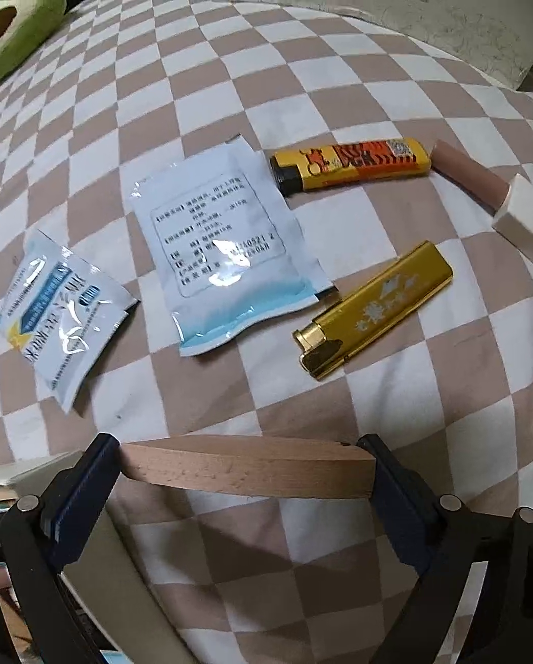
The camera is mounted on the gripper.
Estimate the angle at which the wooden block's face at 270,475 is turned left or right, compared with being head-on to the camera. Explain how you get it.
Normal (right, down, forward): [-0.06, -0.03, -1.00]
Result: 3 deg left.

